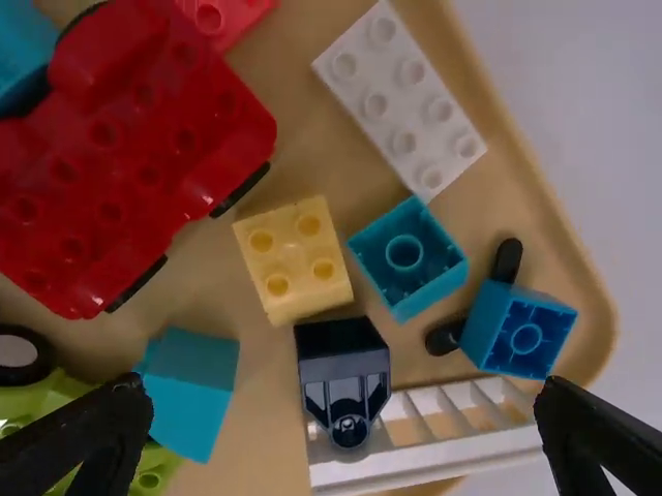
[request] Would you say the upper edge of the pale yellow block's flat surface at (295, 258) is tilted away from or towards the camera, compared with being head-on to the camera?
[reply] towards the camera
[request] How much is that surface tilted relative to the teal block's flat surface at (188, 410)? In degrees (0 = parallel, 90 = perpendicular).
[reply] 1 deg
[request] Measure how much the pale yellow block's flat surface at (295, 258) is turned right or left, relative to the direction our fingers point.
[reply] right by 11 deg
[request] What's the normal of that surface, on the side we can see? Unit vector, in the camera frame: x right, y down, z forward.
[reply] [0.16, 0.25, -0.95]
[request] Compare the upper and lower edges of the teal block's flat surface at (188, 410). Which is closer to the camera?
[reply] the upper edge
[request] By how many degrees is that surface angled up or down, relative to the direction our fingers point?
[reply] up by 10 deg
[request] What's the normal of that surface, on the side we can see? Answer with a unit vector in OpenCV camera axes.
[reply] [0.15, 0.27, -0.95]
